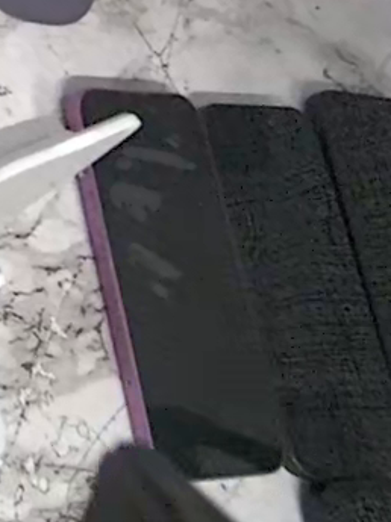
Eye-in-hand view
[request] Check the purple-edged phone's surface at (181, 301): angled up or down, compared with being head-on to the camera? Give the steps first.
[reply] Normal (right, down, forward): [0.74, -0.17, -0.65]
Result: up
